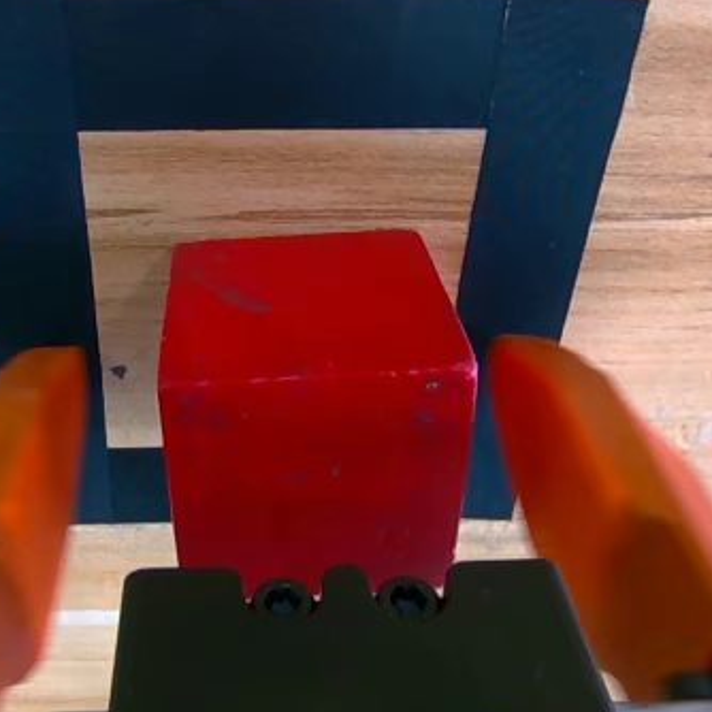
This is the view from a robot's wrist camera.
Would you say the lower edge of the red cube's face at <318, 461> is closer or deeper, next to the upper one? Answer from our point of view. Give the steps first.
Normal (right, down, forward): [0.12, 0.47, -0.87]
Result: Deeper

